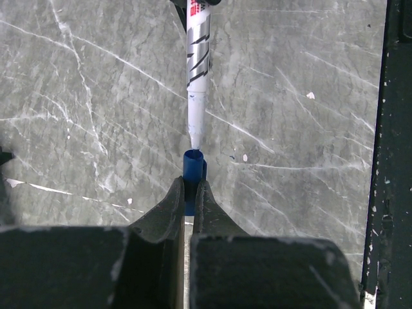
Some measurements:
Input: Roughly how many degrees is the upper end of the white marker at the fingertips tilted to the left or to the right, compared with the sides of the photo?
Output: Right by 1°
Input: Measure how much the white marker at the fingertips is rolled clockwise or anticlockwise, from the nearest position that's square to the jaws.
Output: Clockwise by 2°
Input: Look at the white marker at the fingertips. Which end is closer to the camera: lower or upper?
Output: Upper
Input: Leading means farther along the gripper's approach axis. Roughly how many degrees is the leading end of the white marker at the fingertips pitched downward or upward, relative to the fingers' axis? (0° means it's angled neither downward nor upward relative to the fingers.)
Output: Up by 65°
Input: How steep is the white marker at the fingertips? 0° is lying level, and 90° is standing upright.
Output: 38°
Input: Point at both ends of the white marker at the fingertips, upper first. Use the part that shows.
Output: (199, 0) and (196, 149)
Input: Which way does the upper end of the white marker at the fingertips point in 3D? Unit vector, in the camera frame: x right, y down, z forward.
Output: (0.03, -0.90, -0.43)
